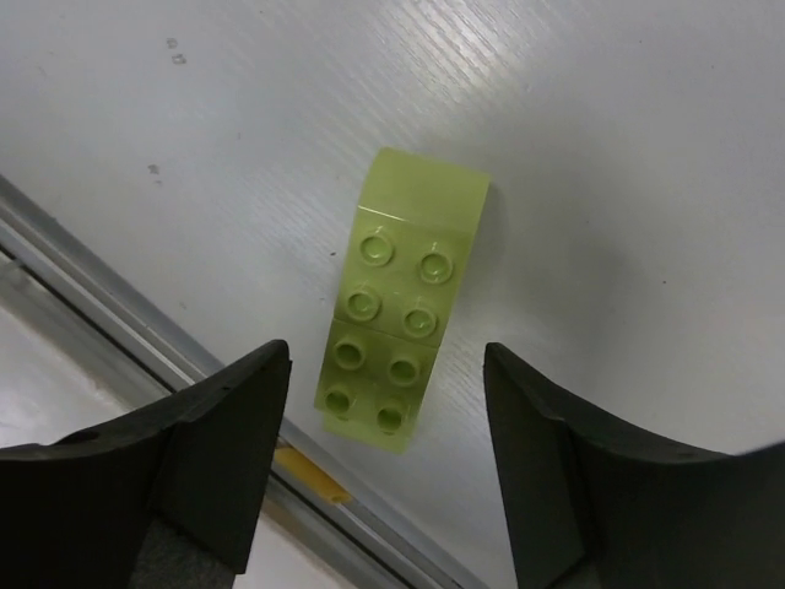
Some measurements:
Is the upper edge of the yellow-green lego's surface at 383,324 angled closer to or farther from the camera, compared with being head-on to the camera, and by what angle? 22° closer to the camera
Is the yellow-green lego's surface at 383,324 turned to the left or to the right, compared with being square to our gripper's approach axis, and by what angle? 5° to the left
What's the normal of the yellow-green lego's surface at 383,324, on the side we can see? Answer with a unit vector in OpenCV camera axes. [-0.10, 0.32, -0.94]
